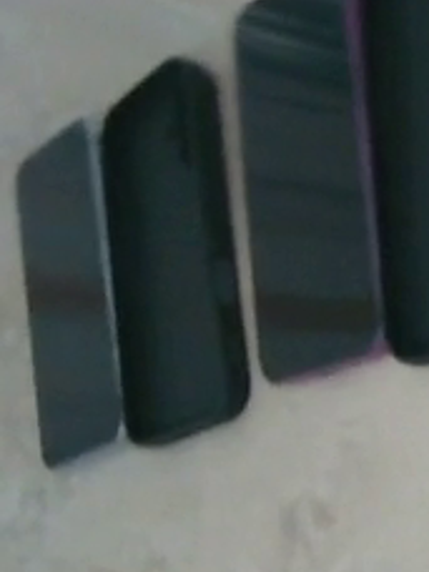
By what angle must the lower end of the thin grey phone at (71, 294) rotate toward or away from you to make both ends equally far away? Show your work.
Ends: lower (86, 462); upper (54, 118)
Axis, upper to lower (right, down, forward): [0.07, 0.95, -0.31]
Result: turn it away from me by 18°
